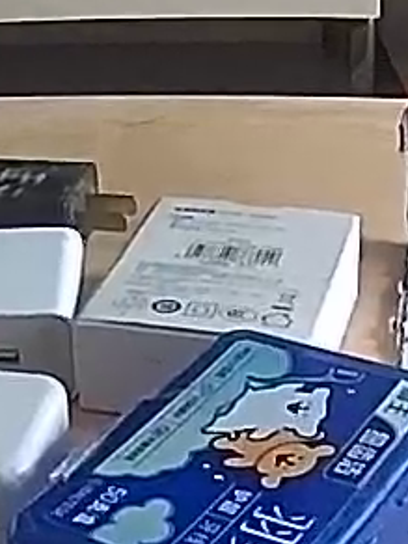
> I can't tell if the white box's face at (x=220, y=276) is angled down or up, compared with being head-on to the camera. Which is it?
Up.
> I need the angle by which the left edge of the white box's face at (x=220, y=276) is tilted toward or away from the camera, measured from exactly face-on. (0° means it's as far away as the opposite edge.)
3 degrees away from the camera.
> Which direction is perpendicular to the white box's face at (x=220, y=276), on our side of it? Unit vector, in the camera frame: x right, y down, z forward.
[-0.03, -0.89, -0.45]
